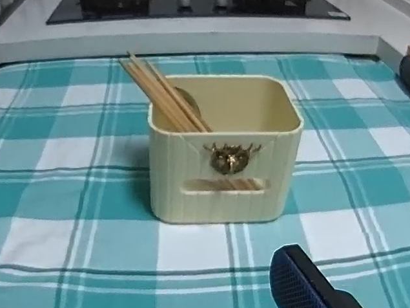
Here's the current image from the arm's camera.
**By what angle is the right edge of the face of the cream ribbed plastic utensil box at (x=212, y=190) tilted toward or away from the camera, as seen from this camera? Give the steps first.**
Normal (right, down, forward): x=0.07, y=0.61, z=-0.79
Result: 6° away

